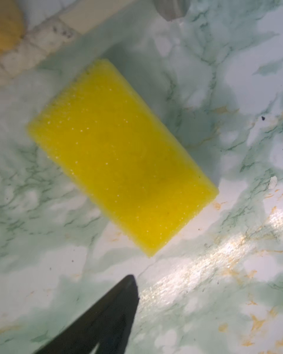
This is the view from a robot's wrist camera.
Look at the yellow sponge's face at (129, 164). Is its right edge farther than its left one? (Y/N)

N

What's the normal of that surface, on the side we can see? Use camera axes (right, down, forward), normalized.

(-0.32, 0.17, -0.93)

